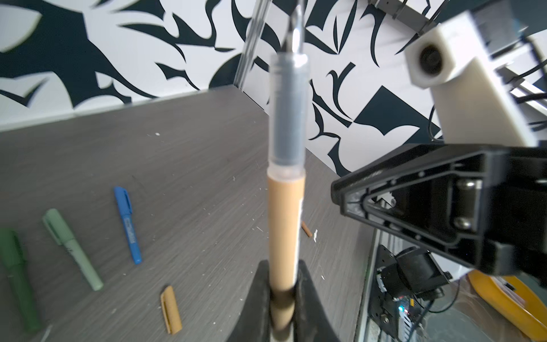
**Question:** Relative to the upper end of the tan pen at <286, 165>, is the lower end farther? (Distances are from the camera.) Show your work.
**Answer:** Ends: lower <279, 334>; upper <293, 0>
Axis, upper to lower (right, down, forward): x=-0.01, y=0.91, z=0.42
Result: yep

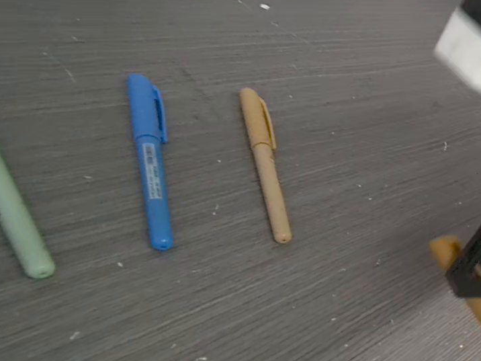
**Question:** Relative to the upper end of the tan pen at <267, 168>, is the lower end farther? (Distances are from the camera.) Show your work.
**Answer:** Ends: lower <282, 243>; upper <251, 88>
Axis, upper to lower (right, down, forward): x=0.08, y=0.74, z=-0.67
Result: nope

